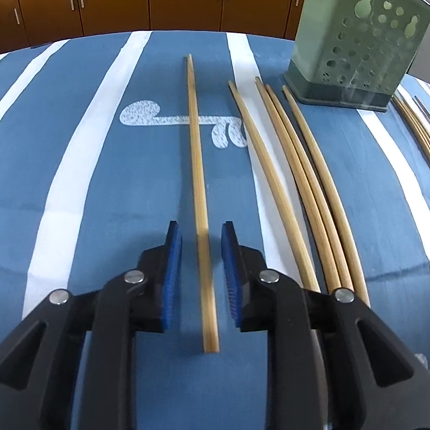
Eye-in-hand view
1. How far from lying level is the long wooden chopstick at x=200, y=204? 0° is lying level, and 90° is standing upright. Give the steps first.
Ends: upper x=188, y=54; lower x=212, y=352
Axis, lower to upper (right, down, forward): x=-0.10, y=-0.88, z=0.46
Up: x=0.10, y=-0.47, z=-0.88
Result: 0 degrees
